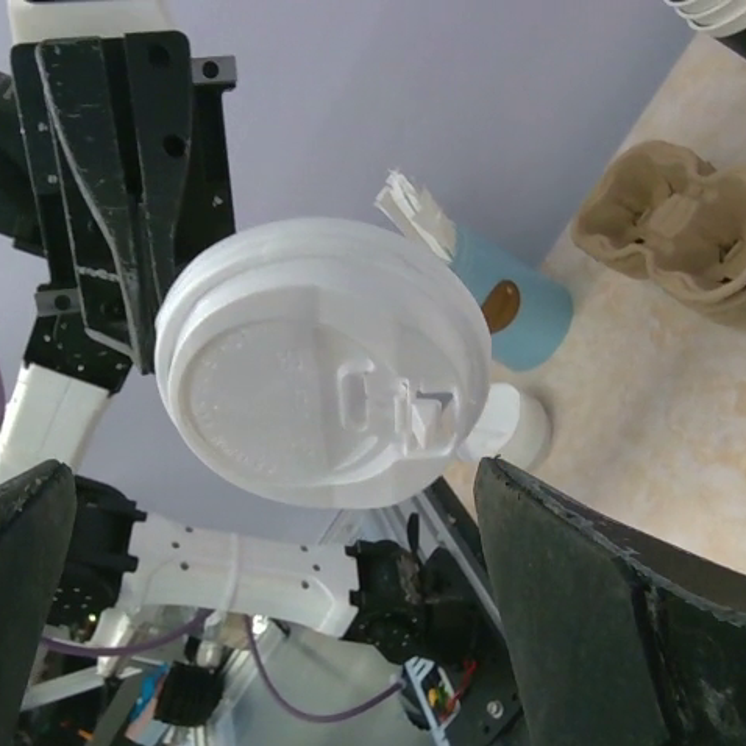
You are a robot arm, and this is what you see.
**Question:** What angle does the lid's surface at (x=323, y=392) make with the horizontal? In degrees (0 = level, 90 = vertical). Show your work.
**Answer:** Normal (right, down, forward): [0.00, 0.54, -0.84]
Up: [-0.80, -0.39, -0.46]
Result: 80°

